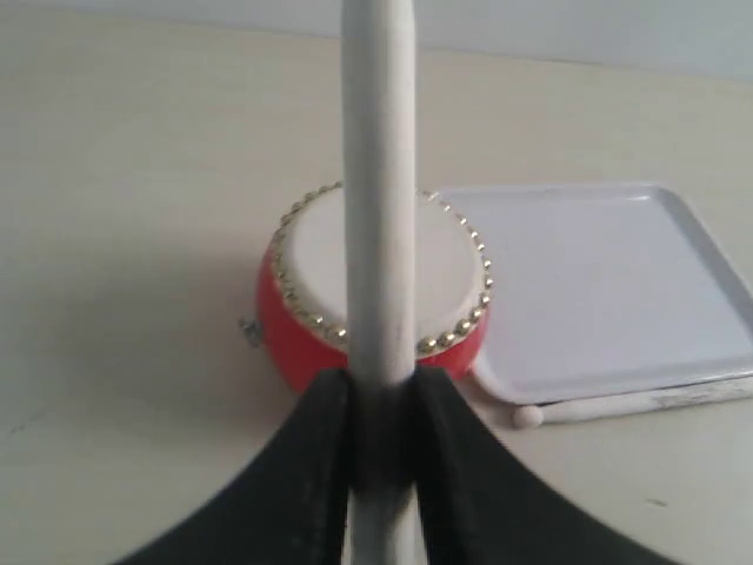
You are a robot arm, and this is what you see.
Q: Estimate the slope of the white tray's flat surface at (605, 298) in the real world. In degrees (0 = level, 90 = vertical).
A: 0°
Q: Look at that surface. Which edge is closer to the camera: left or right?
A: left
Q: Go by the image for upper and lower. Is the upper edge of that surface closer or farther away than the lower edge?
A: farther away
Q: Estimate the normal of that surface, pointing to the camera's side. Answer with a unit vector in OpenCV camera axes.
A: x=0.16, y=-0.58, z=-0.80
